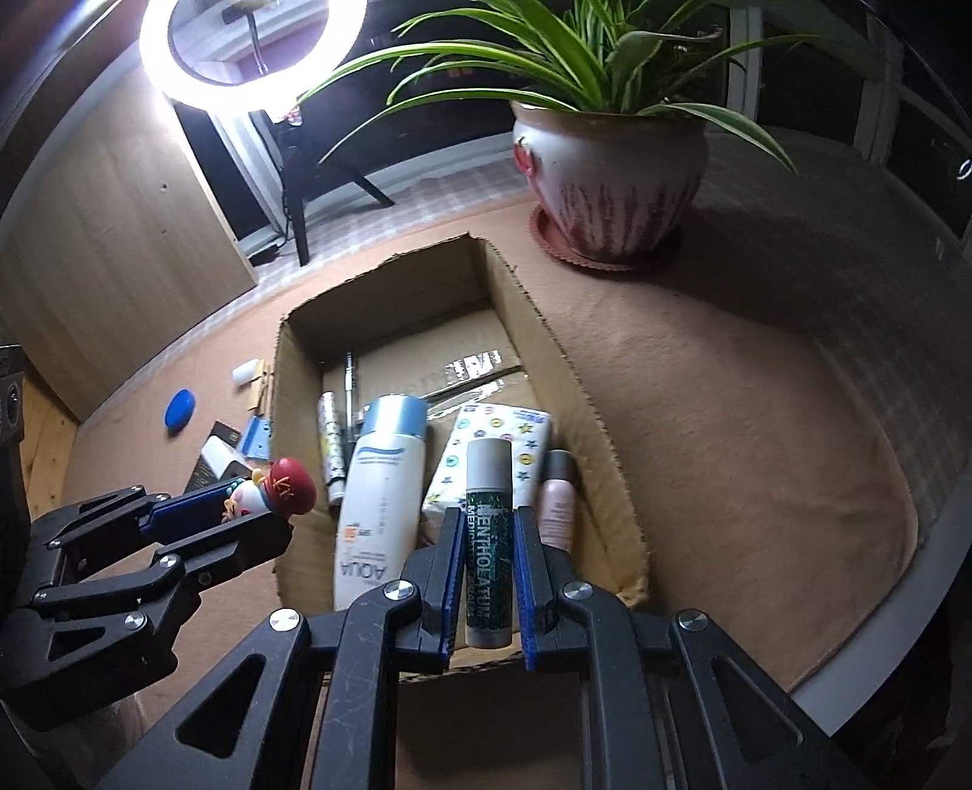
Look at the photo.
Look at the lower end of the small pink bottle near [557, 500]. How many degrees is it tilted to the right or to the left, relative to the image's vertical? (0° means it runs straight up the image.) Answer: 4° left
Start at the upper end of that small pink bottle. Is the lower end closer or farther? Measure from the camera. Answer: closer
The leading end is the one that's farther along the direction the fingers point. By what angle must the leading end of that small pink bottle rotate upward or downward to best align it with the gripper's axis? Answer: turn it 44° down
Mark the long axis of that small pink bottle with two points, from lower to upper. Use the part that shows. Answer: [553, 550] and [561, 449]
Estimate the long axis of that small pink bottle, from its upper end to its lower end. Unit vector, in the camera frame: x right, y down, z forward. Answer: [-0.15, 0.81, -0.57]
